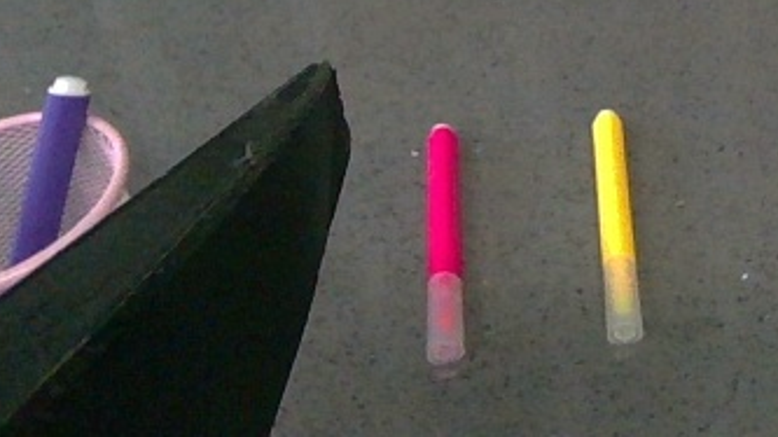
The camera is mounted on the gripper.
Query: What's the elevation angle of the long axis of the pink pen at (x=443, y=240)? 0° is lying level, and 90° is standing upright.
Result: 2 deg.
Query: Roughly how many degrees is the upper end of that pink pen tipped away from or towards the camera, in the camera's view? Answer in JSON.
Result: {"direction": "away", "degrees": 41}
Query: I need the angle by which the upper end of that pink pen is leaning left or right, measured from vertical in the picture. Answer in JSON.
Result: {"direction": "left", "degrees": 1}
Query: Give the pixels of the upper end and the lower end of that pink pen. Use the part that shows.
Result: (x=441, y=125) and (x=447, y=364)
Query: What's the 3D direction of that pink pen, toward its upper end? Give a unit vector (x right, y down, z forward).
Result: [0.00, -0.75, 0.66]
